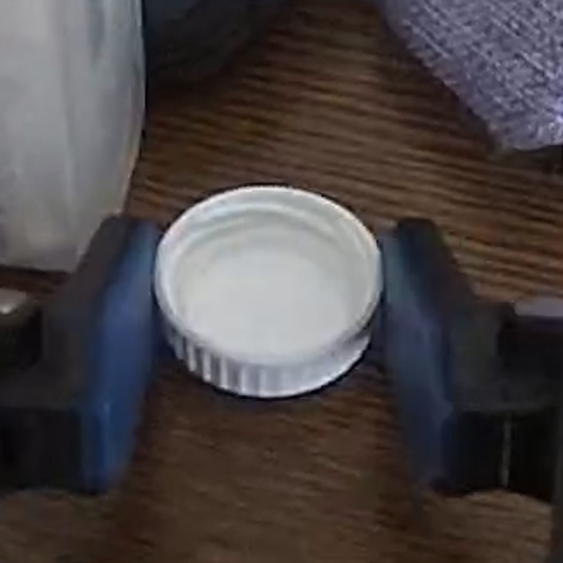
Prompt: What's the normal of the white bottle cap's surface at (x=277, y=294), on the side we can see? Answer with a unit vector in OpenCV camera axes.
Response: [-0.01, -0.59, -0.81]

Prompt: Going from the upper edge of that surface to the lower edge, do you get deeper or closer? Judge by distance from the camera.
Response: Closer.

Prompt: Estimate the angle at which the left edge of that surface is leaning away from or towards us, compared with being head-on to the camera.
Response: 1 degree away.

